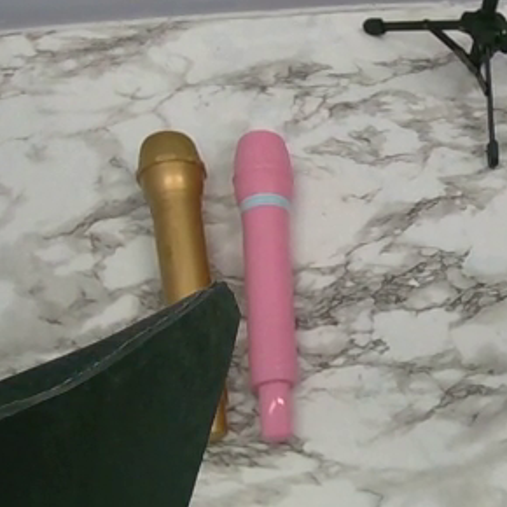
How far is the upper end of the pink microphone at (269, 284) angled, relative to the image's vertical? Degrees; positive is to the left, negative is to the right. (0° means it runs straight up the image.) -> 3
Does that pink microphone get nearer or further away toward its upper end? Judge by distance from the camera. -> Further away
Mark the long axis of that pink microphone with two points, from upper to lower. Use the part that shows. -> (261, 131) and (279, 441)
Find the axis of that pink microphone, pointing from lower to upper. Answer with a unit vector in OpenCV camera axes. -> x=-0.05, y=-0.90, z=0.43
